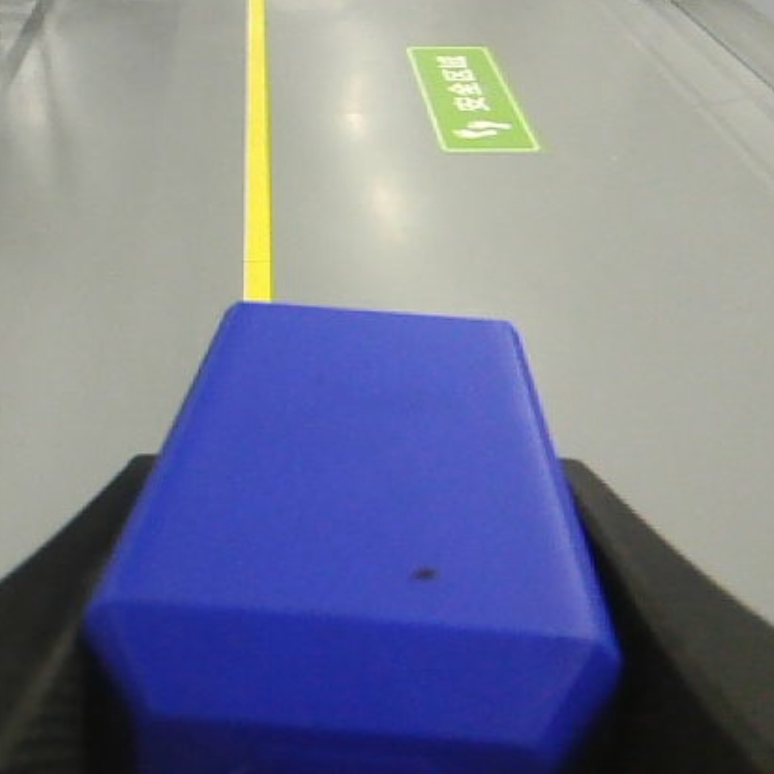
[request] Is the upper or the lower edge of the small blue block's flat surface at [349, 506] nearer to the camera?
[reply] Lower
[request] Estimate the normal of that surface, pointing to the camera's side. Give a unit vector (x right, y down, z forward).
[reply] [0.06, -0.91, -0.41]
